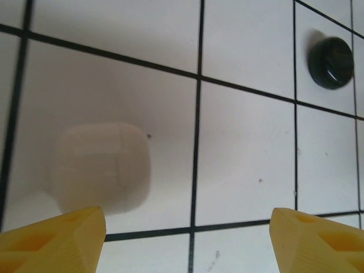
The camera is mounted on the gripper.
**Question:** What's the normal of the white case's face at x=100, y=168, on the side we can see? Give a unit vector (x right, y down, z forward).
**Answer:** x=0.46, y=-0.08, z=-0.89

